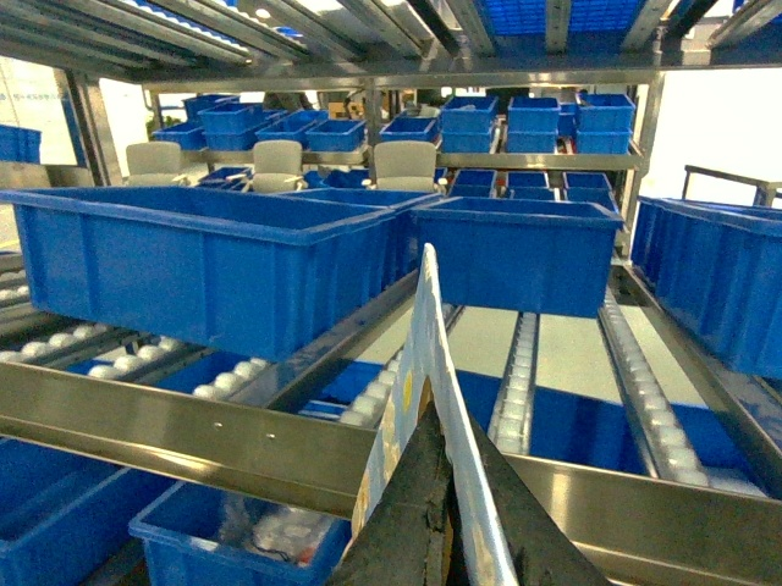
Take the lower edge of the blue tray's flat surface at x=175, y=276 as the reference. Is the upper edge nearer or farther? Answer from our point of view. nearer
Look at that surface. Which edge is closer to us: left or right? the right edge
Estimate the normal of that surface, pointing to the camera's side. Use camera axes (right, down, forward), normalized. x=-0.34, y=0.30, z=-0.89
